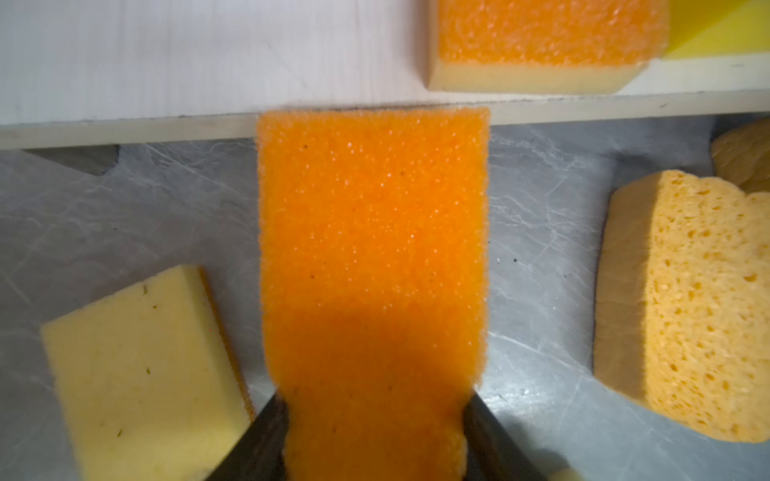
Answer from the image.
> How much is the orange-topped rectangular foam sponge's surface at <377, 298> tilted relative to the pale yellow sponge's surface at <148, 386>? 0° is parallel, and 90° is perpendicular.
6 degrees
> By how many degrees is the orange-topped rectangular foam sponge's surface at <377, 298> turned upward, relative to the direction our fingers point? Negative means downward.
27
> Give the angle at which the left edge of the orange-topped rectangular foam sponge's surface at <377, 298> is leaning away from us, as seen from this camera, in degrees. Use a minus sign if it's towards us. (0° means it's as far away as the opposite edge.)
-1
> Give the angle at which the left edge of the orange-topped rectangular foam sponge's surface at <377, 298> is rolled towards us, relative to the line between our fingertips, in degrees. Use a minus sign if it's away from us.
0
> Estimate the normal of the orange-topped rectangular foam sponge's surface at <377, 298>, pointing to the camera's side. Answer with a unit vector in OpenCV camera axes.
[0.05, 0.01, -1.00]
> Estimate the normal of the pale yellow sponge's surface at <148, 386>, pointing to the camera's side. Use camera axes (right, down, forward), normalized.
[0.08, -0.09, -0.99]
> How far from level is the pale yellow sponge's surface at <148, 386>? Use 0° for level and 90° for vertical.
0 degrees
